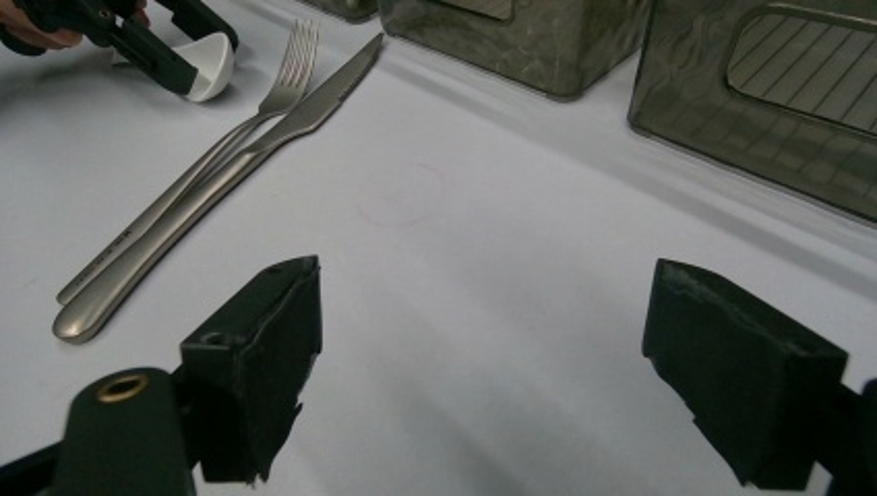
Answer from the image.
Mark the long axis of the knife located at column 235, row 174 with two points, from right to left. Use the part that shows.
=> column 389, row 44 and column 50, row 330
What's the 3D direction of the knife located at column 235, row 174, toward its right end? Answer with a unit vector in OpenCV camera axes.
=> x=0.53, y=-0.70, z=0.48
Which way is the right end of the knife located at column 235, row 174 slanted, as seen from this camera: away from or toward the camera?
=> Away.
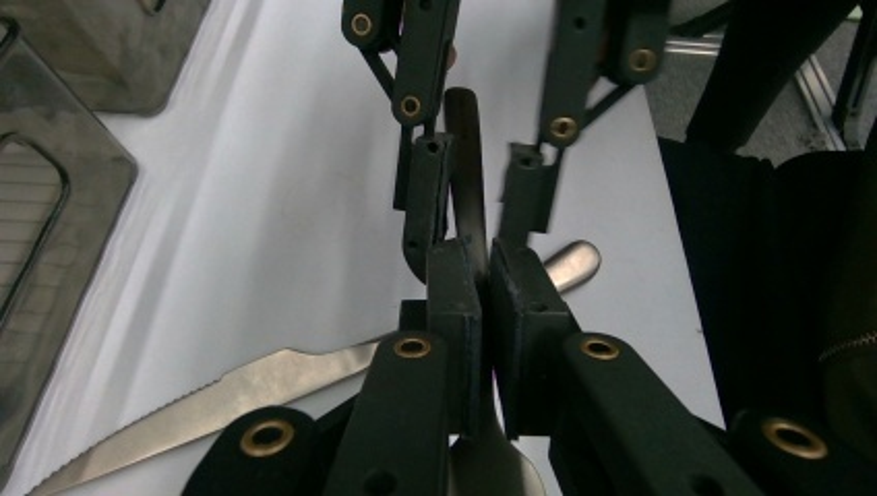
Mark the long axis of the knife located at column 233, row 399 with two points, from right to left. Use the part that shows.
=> column 377, row 341 and column 29, row 483
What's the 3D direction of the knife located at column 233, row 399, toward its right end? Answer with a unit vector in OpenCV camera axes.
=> x=0.91, y=-0.34, z=0.21
